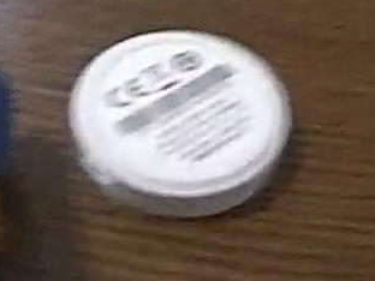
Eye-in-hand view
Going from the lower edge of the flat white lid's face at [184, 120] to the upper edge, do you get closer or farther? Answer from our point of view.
farther

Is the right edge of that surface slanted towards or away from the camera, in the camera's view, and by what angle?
4 degrees away from the camera

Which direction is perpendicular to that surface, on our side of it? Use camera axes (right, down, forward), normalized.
x=0.05, y=-0.59, z=-0.81

